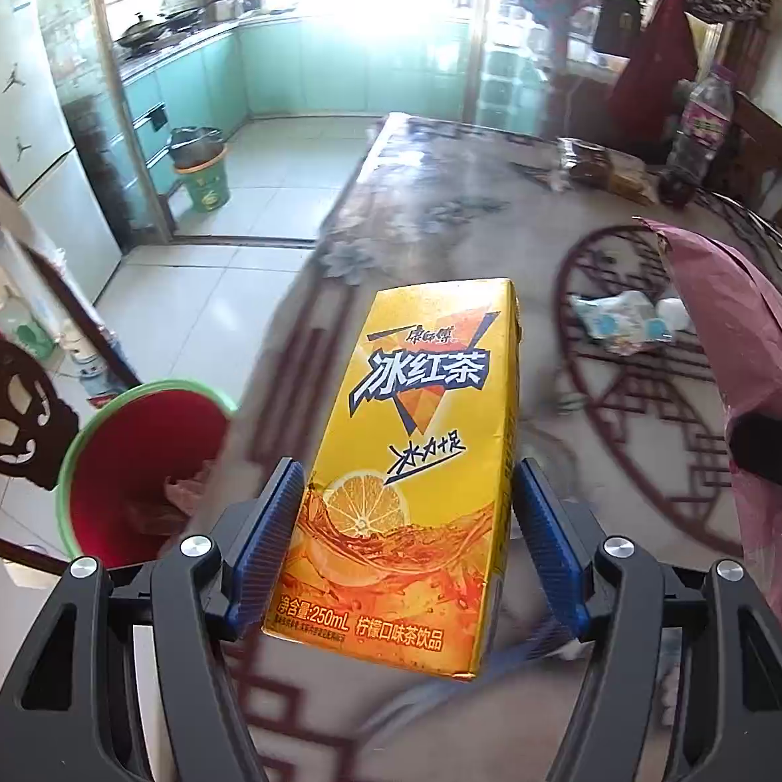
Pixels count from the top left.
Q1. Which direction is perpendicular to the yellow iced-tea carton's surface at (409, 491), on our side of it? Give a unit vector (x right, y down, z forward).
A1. x=-0.30, y=-0.57, z=-0.76

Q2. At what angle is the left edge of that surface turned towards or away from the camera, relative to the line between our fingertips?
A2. away by 16 degrees

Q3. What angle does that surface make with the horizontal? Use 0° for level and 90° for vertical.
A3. 18 degrees

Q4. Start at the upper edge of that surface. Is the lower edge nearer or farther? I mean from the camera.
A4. nearer

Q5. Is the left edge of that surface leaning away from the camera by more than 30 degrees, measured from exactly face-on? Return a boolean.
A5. false

